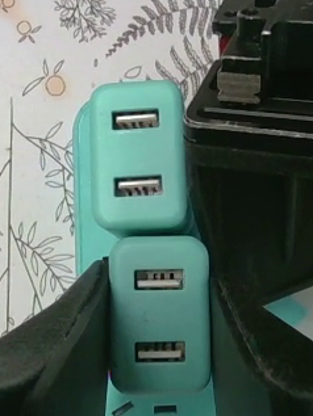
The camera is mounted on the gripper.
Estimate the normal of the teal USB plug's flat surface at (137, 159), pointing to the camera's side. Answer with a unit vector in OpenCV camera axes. (-0.13, -0.08, -0.99)
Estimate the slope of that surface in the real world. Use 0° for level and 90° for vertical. 18 degrees
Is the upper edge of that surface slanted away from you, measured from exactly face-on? Yes
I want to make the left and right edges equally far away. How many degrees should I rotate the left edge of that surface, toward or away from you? Turn it toward me by 10 degrees
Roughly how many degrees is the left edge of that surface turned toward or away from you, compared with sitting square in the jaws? Away by 6 degrees
